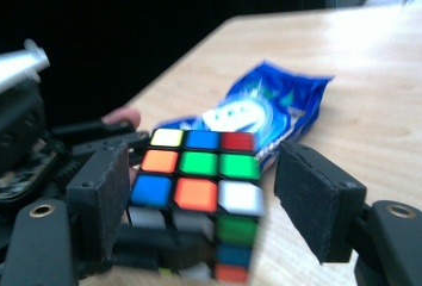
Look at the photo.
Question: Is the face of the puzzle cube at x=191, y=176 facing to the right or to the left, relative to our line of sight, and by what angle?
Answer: right by 1 deg

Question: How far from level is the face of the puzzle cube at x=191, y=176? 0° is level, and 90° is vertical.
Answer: 24 deg

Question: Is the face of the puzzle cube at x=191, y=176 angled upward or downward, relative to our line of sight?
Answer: up

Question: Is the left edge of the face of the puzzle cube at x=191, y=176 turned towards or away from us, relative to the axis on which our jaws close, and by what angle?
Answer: away by 1 deg

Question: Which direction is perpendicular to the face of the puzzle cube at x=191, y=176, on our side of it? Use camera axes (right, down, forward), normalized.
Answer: (0.06, -0.76, -0.64)

